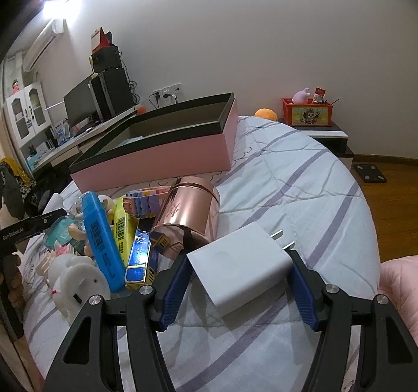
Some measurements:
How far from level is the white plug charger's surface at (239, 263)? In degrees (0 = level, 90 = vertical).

4°.

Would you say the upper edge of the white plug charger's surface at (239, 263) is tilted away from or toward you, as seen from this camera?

Away from me.

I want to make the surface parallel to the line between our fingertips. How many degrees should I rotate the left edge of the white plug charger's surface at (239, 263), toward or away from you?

Turn it toward me by 3°.

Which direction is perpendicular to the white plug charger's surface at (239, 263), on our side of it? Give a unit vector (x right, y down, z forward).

[-0.15, -0.77, -0.62]

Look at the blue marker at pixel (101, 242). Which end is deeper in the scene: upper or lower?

The upper end.

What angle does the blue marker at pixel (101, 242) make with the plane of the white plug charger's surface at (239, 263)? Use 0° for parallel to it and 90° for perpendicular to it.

20°.

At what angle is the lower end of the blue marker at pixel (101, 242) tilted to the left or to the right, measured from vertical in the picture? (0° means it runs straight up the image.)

To the right by 18°.

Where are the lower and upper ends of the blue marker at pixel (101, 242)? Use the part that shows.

(121, 290) and (89, 191)

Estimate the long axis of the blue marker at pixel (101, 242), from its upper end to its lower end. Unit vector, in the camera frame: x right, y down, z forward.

[0.54, 0.71, -0.45]

